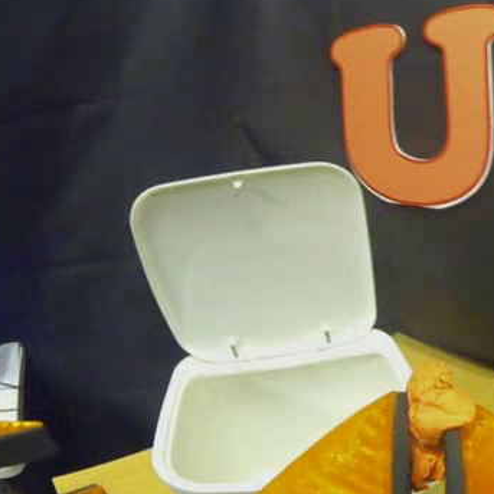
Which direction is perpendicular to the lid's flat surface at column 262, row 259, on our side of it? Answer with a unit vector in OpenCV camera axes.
[-0.01, 0.39, -0.92]

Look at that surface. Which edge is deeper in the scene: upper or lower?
Lower.

